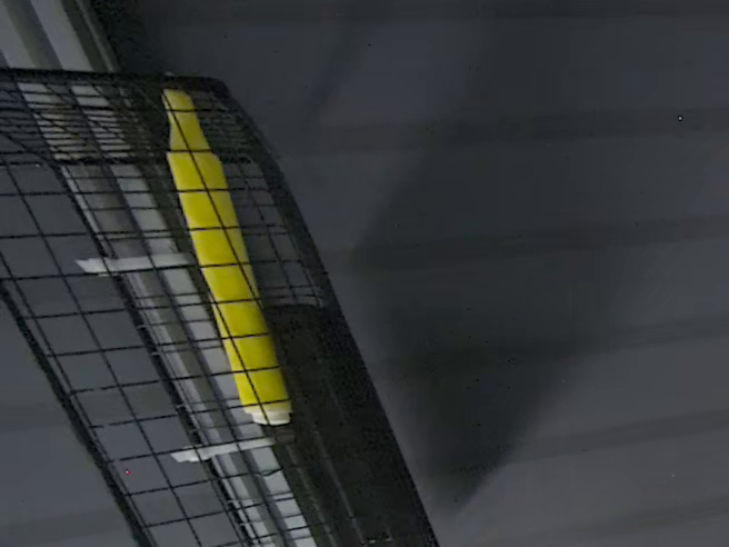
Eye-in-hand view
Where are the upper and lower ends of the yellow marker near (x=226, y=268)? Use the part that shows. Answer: (x=172, y=89) and (x=272, y=424)
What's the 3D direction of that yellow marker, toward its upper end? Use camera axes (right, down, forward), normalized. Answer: (-0.09, -0.99, 0.09)
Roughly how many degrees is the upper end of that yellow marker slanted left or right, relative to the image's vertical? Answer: 17° left
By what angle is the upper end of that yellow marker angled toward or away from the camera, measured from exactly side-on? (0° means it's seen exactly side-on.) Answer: 5° away
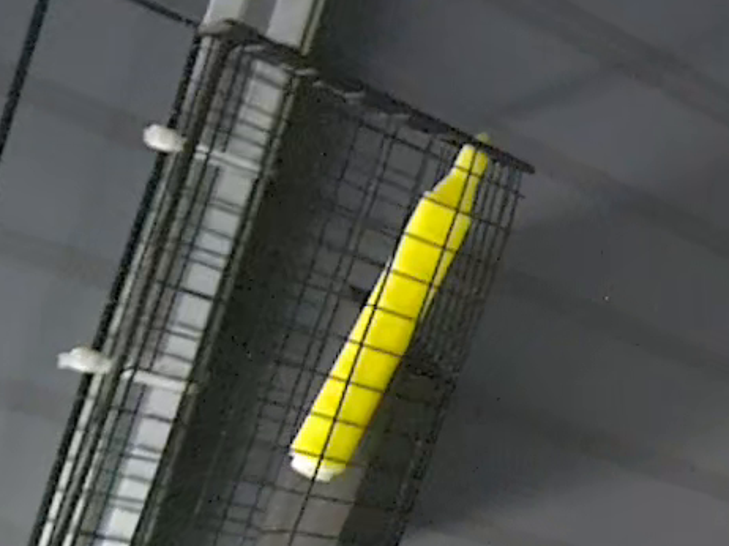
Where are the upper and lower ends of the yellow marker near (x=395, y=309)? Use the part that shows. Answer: (x=477, y=146) and (x=310, y=476)
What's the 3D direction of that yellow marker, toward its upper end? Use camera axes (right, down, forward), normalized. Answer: (0.45, -0.89, -0.05)
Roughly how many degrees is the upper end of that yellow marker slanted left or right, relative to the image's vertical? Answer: 27° right
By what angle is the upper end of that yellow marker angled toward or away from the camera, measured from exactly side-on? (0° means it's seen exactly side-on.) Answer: 4° toward
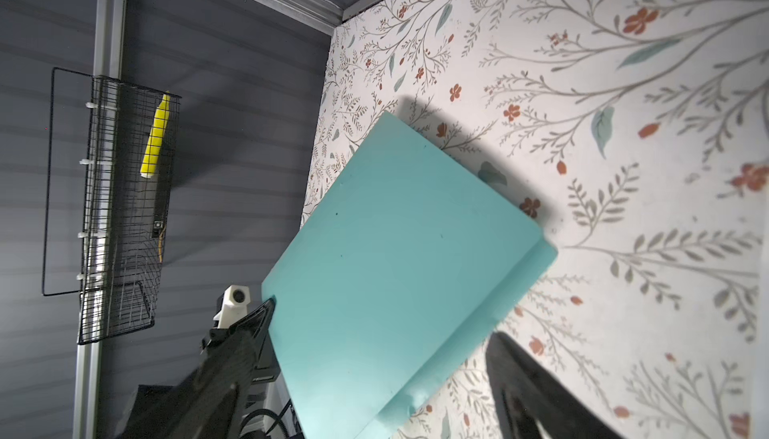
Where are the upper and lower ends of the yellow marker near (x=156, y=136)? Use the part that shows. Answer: (x=167, y=94) and (x=145, y=177)
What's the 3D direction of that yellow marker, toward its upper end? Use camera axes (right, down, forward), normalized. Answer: (0.31, -0.94, -0.12)
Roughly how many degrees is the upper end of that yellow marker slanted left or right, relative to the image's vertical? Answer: 15° right
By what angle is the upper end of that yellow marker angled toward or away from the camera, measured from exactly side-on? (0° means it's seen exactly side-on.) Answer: 5° toward
